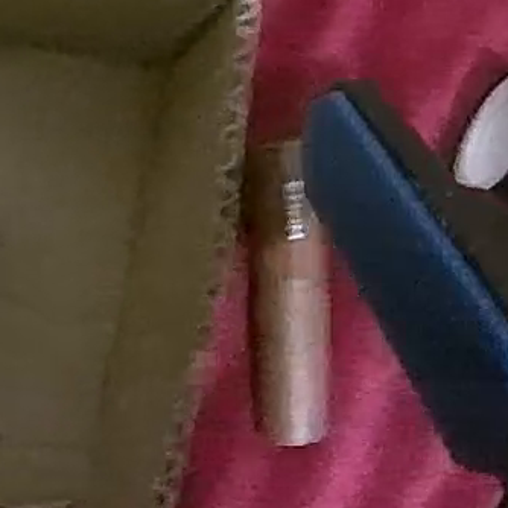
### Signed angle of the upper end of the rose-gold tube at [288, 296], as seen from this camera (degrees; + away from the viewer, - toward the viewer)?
-10

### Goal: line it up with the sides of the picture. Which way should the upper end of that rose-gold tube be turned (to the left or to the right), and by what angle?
Turn it 3° right

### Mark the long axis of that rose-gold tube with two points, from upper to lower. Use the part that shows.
[275, 142] and [294, 449]

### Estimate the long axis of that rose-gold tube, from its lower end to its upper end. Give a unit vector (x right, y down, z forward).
[-0.10, -0.99, -0.13]

